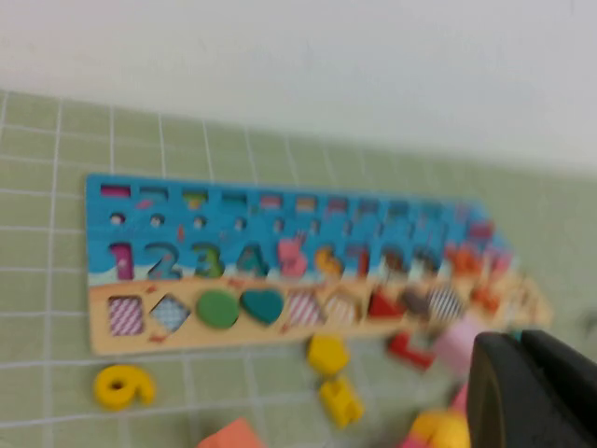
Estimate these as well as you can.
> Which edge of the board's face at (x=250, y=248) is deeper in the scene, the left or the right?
Right.
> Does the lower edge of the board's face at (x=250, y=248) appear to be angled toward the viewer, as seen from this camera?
Yes.
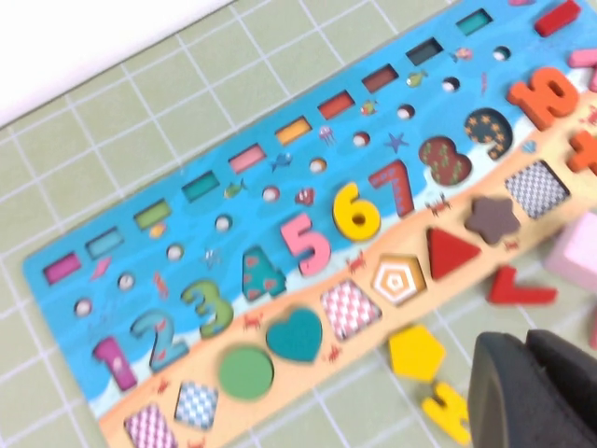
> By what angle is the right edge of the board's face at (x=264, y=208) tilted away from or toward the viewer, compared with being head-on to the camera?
6° toward.
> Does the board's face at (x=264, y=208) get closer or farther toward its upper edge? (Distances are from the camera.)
Farther.
